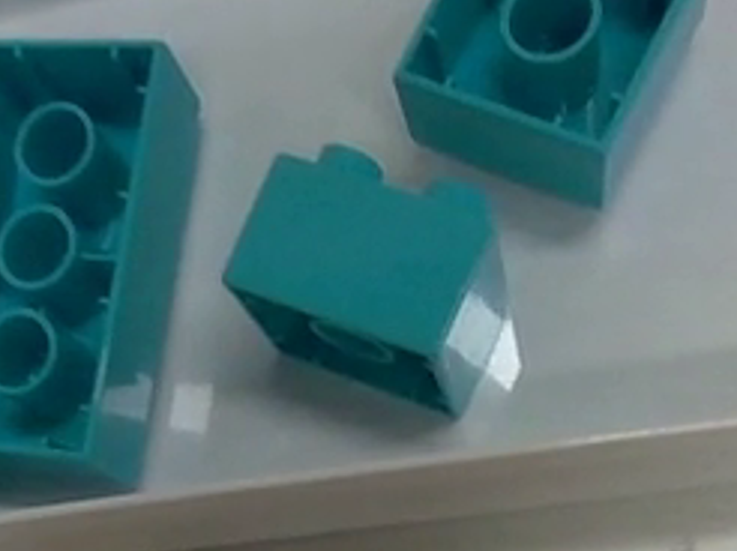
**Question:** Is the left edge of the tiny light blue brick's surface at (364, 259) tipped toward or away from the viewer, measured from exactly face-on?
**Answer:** away

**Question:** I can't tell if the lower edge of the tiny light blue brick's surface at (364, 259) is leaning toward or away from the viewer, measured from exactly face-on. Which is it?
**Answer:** toward

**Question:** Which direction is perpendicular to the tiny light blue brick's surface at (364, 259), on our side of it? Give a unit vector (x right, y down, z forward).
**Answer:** (-0.18, -0.34, -0.93)

